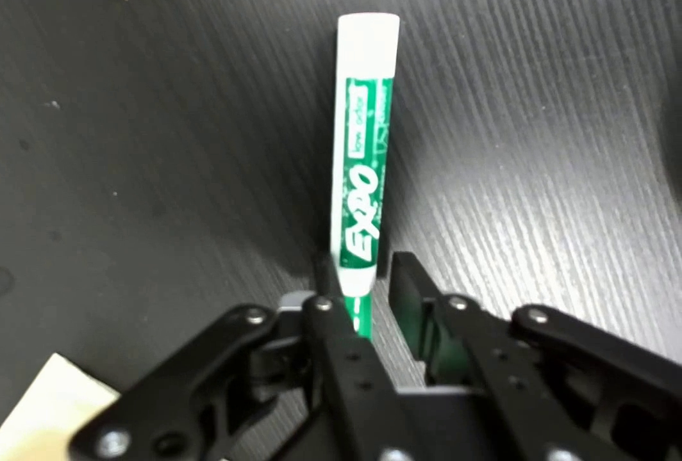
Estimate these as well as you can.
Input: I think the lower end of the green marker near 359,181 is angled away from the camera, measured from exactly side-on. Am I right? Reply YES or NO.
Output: YES
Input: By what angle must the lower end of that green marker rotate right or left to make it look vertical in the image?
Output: turn it 3° right
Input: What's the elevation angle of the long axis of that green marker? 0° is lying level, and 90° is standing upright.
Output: 0°
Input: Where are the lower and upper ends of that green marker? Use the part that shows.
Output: 351,337 and 367,13
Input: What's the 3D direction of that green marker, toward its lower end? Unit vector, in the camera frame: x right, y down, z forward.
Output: x=-0.03, y=0.95, z=0.30
